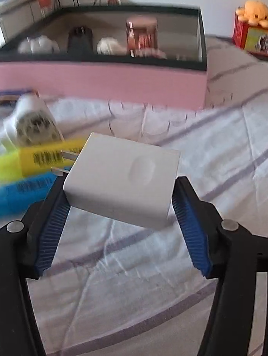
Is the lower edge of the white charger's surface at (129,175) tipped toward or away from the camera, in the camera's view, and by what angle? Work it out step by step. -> Normal (right, down, forward): x=0.02, y=-0.53, z=-0.85
Result: 33 deg toward
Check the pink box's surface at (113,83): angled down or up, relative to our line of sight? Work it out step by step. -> Normal (right, down, forward): x=-0.23, y=0.78, z=-0.58
Result: down
